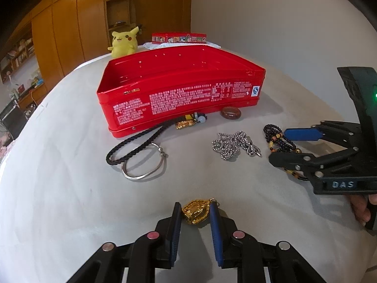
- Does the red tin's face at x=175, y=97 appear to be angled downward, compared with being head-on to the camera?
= yes
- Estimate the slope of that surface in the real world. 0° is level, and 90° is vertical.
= 89 deg
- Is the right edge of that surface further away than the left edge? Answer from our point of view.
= yes
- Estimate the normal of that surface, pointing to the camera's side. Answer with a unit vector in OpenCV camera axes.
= (0.38, 0.63, -0.68)
